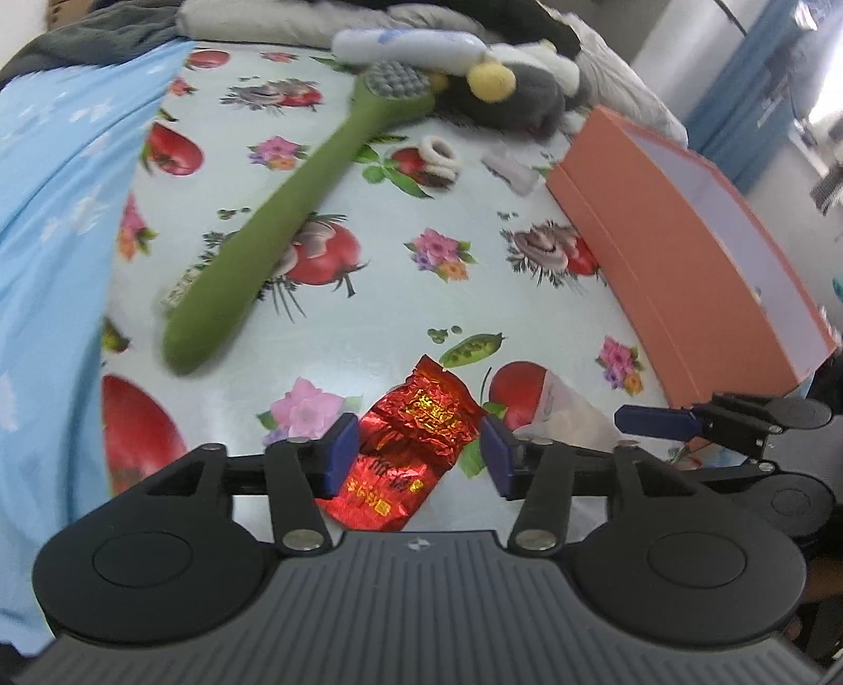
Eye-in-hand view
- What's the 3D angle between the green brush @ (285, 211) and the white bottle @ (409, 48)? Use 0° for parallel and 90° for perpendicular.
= 76°.
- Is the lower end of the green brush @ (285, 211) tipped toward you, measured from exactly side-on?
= Yep.
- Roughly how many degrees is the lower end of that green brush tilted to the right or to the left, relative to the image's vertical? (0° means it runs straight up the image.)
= 38° left.
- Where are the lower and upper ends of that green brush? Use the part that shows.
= (178, 374) and (415, 67)
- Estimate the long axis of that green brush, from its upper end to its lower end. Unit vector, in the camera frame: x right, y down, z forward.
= [-0.22, 0.79, -0.57]
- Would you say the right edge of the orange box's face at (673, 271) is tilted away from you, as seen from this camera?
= Nope.
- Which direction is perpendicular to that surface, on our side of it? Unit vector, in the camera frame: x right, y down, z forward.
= [-0.92, 0.05, -0.39]
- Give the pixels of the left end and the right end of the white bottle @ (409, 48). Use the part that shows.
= (332, 47) and (487, 56)
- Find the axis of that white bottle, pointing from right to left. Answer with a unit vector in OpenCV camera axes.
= [-0.89, -0.36, 0.28]
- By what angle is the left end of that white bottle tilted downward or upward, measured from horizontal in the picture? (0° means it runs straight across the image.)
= 3° up.
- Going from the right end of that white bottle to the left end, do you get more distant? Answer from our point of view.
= Yep.
